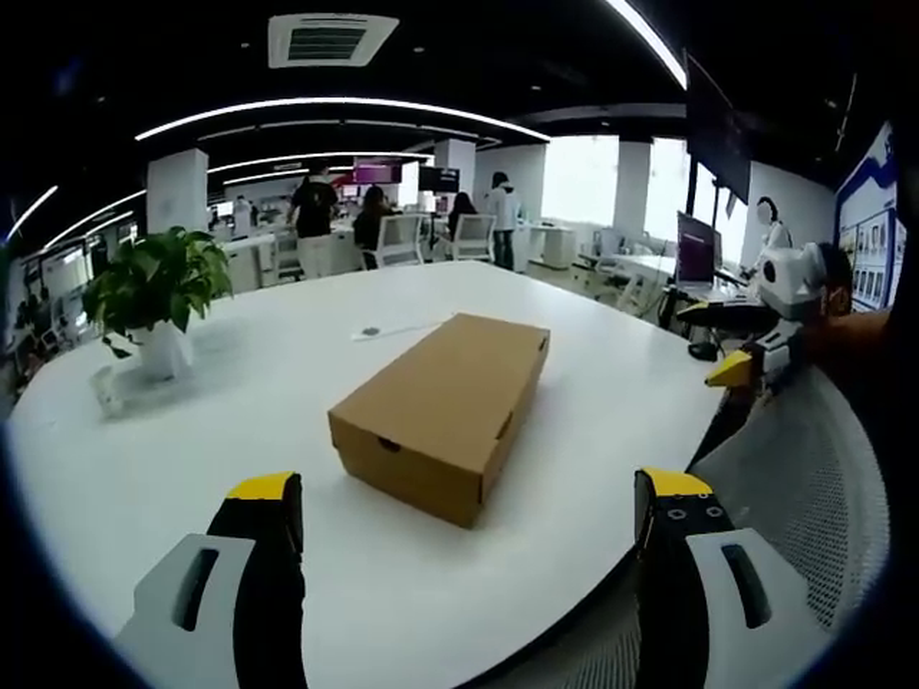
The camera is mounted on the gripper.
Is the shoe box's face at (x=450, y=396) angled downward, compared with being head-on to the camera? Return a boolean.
False

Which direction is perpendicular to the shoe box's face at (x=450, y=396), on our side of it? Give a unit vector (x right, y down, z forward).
(0.02, -0.89, -0.45)

